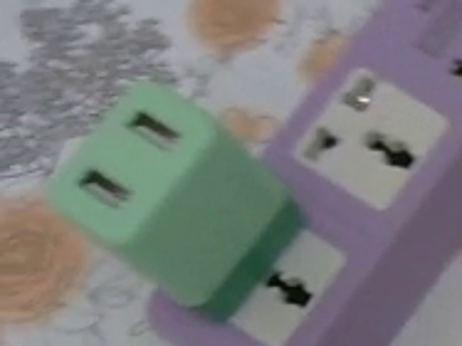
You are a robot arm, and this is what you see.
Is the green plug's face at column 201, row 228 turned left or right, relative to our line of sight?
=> Right
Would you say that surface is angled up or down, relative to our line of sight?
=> Down
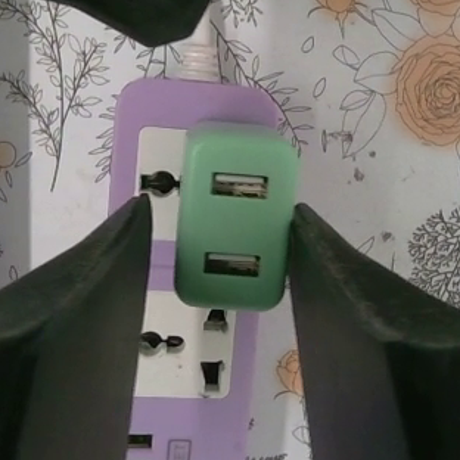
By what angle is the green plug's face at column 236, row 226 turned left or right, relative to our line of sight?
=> Right by 2°
